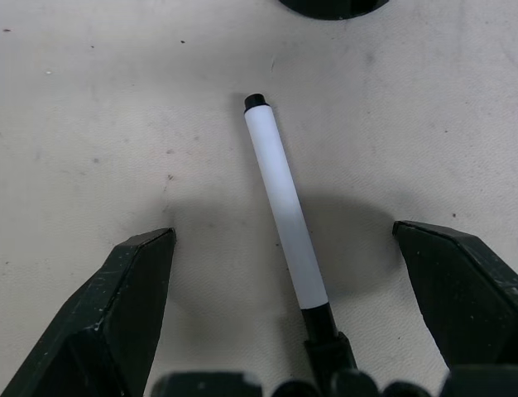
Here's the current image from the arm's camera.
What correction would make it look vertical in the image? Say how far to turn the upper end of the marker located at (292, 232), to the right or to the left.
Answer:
turn it 16 deg right
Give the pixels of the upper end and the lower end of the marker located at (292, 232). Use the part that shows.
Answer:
(252, 94) and (336, 384)
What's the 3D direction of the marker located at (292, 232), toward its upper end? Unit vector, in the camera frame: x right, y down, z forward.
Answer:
(-0.27, -0.95, 0.13)
